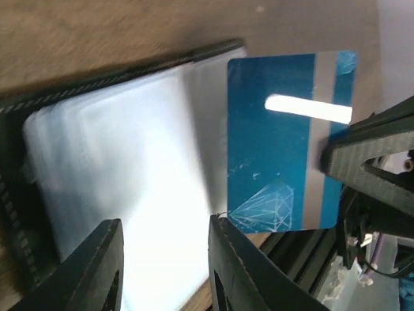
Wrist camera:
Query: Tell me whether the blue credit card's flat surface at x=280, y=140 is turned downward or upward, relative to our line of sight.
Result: down
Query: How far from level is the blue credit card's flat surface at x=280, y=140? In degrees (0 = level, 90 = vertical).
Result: 49°
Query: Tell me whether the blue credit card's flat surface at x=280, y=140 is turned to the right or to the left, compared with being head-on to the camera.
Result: right
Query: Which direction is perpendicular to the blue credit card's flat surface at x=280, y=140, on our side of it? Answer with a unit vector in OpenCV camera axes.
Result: x=0.12, y=0.37, z=-0.92
